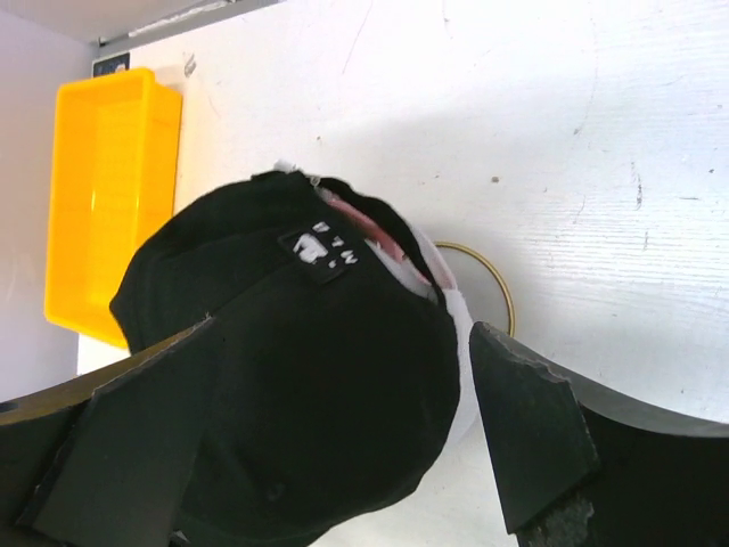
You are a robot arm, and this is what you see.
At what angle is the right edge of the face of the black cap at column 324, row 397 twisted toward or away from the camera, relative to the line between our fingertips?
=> away by 10 degrees
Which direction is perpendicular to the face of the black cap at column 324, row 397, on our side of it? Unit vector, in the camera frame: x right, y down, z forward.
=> x=0.17, y=-0.05, z=-0.98
